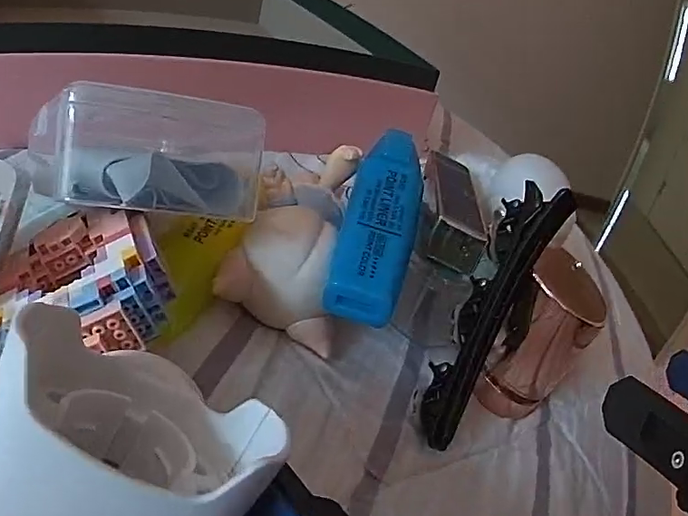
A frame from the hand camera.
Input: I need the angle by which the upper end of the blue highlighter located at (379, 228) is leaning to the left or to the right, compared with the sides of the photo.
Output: To the right by 15°
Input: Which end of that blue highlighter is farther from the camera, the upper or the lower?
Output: The upper end
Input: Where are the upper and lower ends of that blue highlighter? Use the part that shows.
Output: (401, 131) and (350, 323)
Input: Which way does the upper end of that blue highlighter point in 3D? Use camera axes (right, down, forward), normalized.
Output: x=0.23, y=-0.59, z=0.78
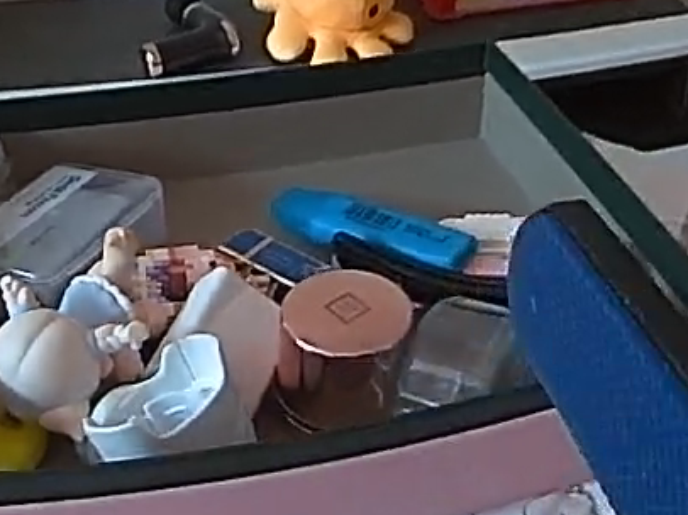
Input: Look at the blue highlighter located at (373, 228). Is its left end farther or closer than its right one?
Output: Farther
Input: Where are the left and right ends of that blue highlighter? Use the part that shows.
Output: (270, 202) and (476, 253)
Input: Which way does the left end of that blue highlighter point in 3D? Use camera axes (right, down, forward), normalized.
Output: x=-0.79, y=-0.24, z=0.57
